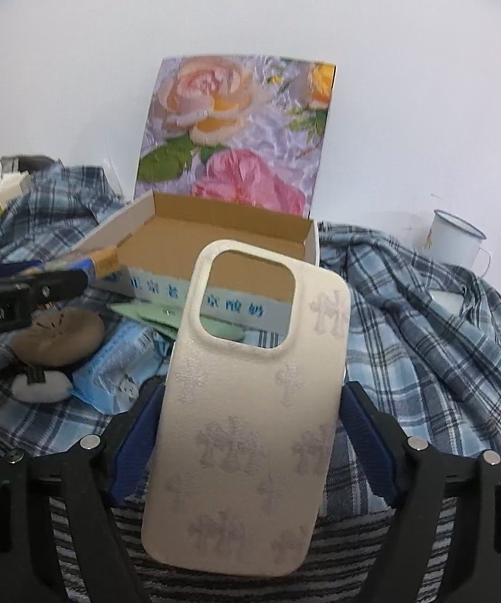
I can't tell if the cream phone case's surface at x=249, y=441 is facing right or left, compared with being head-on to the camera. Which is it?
right
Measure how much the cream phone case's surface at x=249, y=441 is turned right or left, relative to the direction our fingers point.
14° right
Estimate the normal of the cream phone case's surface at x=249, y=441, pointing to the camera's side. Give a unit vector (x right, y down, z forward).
x=0.21, y=-0.40, z=-0.89
